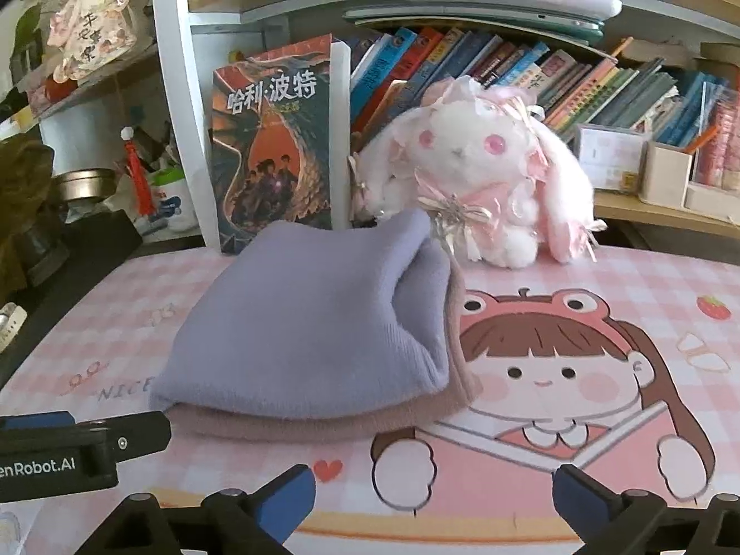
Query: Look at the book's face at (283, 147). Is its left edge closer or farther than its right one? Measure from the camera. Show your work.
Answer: Normal (right, down, forward): [-0.46, 0.24, -0.85]
Result: farther
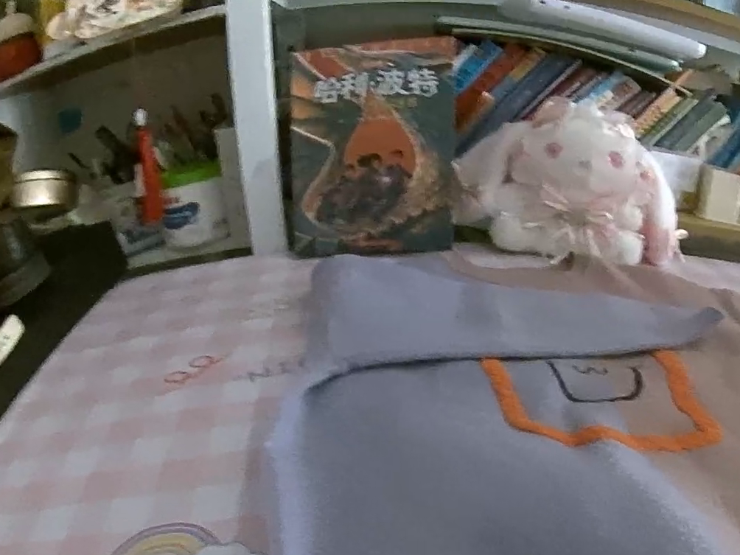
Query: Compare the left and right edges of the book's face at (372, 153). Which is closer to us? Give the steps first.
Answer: Normal (right, down, forward): [-0.25, 0.11, -0.96]
Result: right
